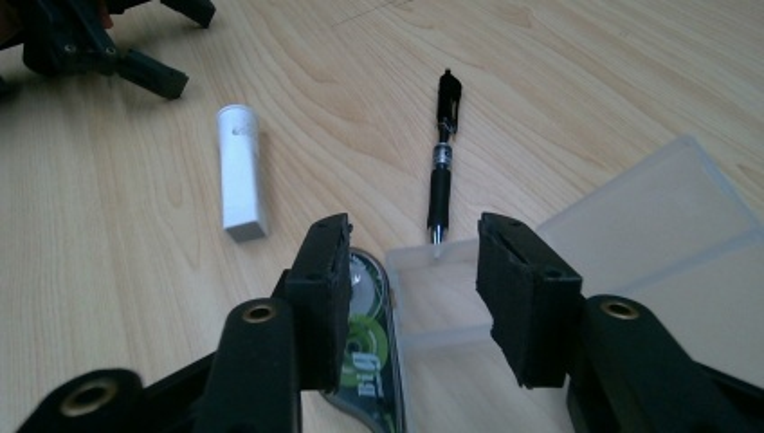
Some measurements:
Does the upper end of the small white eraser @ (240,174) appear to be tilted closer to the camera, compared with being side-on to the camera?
no
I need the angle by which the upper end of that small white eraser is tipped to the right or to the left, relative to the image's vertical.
left by 5 deg
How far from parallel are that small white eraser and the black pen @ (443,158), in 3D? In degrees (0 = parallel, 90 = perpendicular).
23 deg
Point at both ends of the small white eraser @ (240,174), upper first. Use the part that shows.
(235,105) and (245,240)
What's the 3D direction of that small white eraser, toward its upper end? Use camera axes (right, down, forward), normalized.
x=-0.24, y=-0.83, z=0.49
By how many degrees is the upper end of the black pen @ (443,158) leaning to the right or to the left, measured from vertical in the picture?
right by 5 deg
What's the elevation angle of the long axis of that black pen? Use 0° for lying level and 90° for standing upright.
1 deg
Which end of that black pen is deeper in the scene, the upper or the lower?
upper
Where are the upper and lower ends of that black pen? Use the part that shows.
(451,69) and (435,242)
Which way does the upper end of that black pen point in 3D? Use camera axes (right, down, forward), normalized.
x=0.16, y=-0.83, z=0.54
